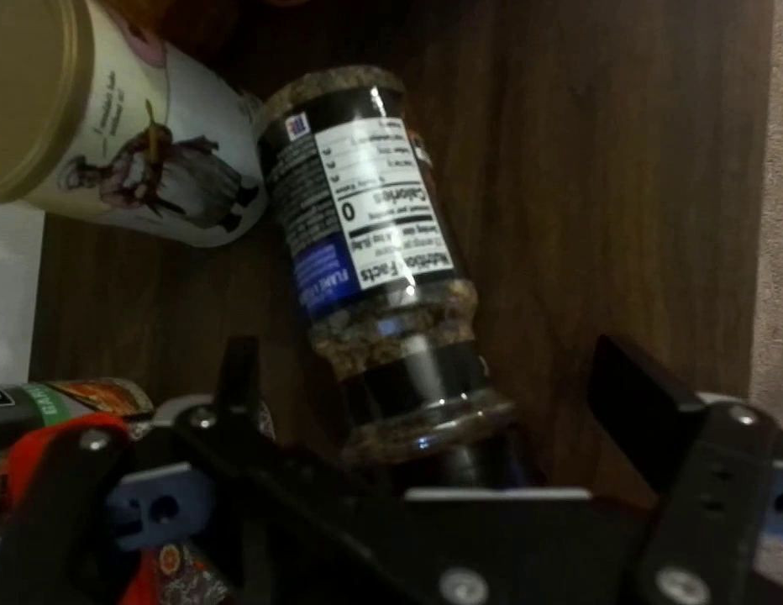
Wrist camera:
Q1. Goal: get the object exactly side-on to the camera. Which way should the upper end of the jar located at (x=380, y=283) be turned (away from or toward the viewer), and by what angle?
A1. Turn it 10 degrees toward the viewer

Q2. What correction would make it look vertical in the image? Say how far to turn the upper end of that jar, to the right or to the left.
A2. Turn it 18 degrees right

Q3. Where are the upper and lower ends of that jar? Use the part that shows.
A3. (x=312, y=73) and (x=448, y=494)

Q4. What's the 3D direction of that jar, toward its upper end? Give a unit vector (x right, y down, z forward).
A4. x=-0.30, y=-0.94, z=0.12

